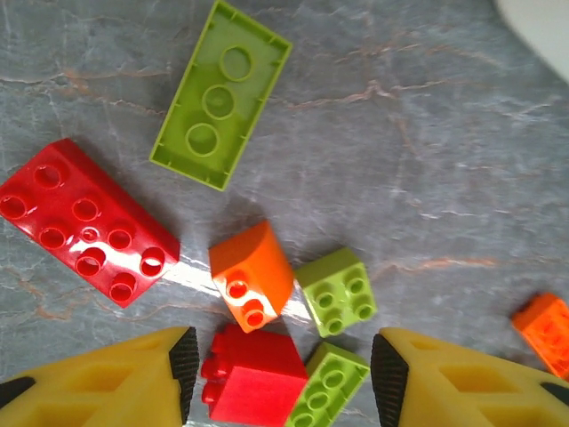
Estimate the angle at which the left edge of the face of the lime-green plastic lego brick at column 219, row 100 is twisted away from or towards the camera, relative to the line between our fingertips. Towards the camera by 14°.
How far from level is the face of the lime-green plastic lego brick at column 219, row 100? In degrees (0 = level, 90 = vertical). 1°.
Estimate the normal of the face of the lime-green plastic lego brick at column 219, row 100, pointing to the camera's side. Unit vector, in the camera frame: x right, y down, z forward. [0.24, 0.32, -0.92]
